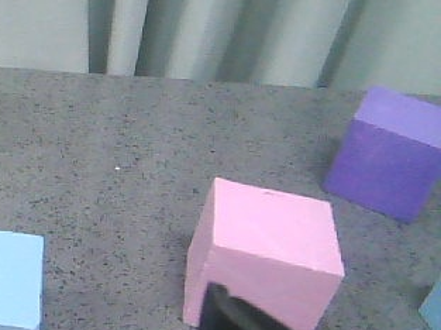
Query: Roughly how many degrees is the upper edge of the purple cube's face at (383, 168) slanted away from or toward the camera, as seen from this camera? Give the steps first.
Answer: Normal (right, down, forward): x=-0.35, y=0.45, z=-0.82
Result: toward the camera by 28°
